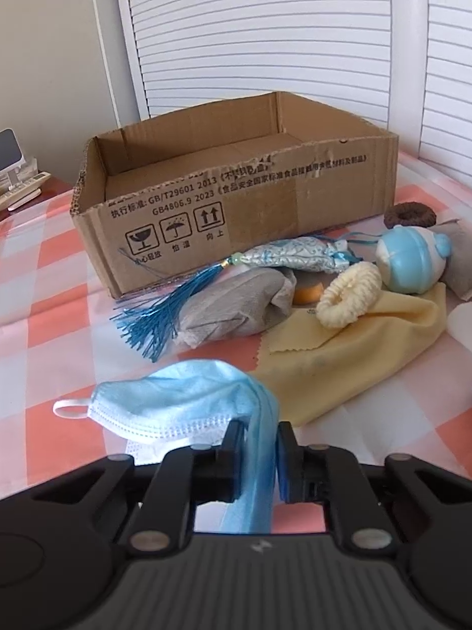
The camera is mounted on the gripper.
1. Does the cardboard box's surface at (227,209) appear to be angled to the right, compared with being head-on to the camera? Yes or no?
Yes.
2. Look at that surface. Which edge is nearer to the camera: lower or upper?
Upper.
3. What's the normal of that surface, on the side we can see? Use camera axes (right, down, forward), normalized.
x=0.33, y=0.63, z=-0.70
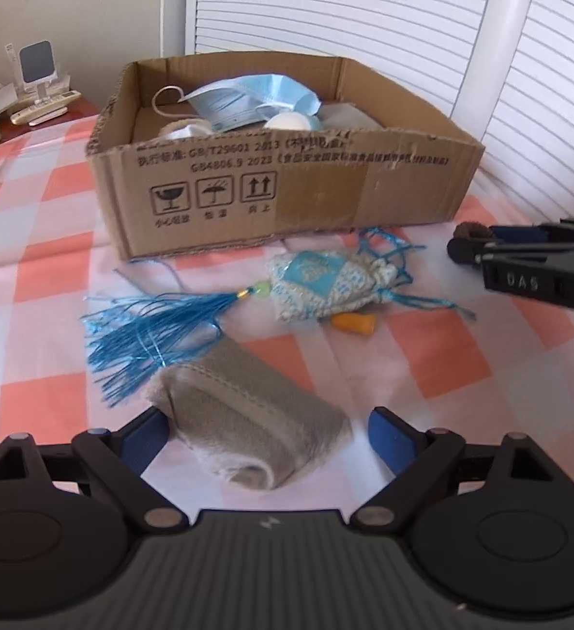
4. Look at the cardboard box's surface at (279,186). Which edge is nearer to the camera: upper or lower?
Upper.
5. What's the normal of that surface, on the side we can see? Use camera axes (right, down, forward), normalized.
x=0.29, y=0.79, z=-0.55
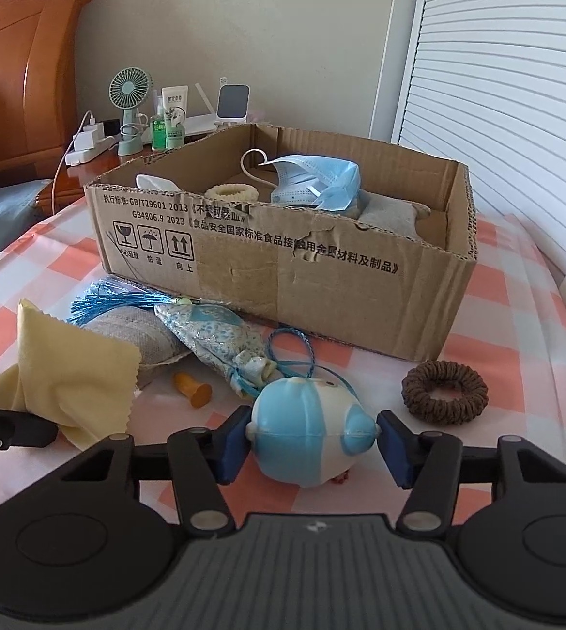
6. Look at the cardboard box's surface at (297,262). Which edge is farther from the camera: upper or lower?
Lower.
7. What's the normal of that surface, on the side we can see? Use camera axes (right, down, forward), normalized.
x=-0.38, y=0.59, z=-0.71
